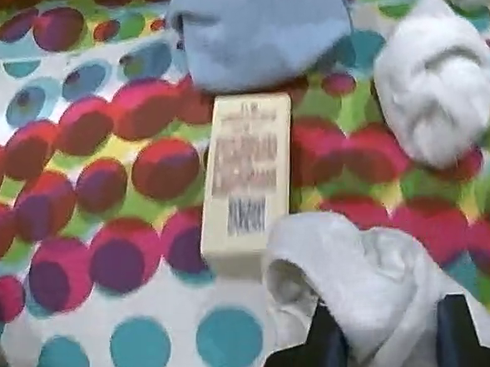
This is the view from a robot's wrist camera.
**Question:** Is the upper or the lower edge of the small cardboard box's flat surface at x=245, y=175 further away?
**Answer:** The upper edge.

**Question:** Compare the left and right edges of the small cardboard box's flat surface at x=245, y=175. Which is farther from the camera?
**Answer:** The left edge.

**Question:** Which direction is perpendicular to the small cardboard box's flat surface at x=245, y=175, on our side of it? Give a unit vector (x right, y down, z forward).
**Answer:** x=-0.15, y=-0.45, z=-0.88

